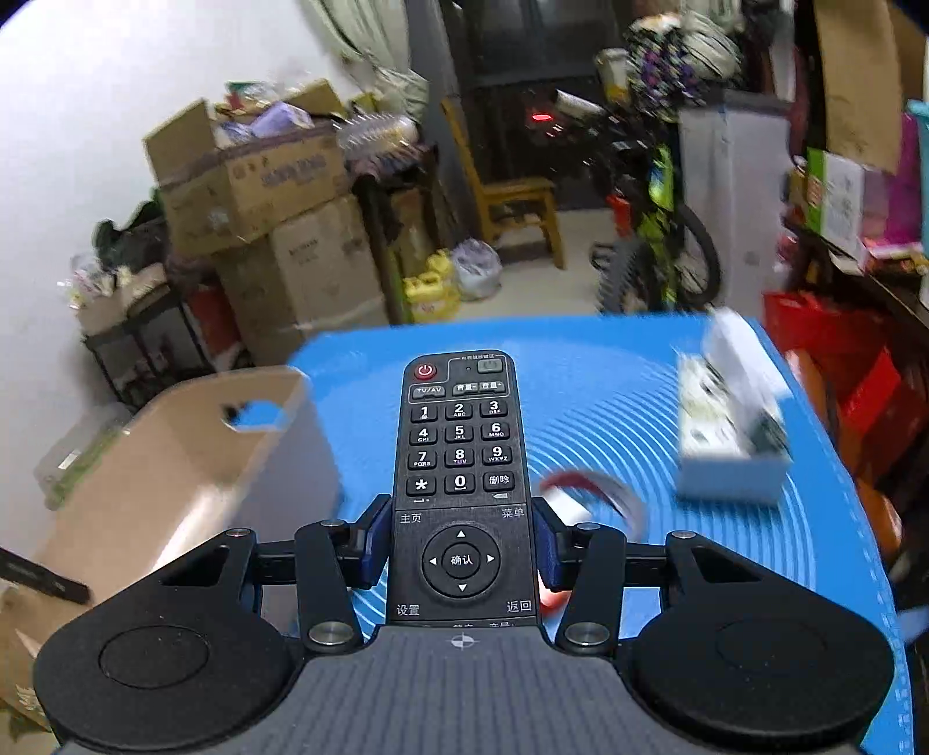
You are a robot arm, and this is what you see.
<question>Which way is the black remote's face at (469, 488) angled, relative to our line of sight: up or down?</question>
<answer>up</answer>
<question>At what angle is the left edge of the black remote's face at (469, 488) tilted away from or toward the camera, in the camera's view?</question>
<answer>away by 7 degrees</answer>
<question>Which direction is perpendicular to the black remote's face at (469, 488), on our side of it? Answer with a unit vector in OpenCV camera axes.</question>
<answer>(-0.11, -0.67, -0.73)</answer>
